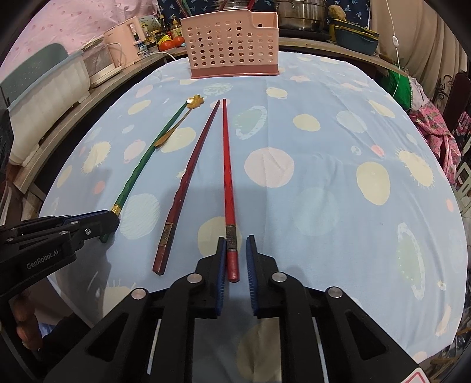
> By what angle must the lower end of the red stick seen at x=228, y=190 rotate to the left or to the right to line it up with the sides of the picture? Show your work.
Ends: lower x=234, y=282; upper x=224, y=98
Result: Turn it 3° left
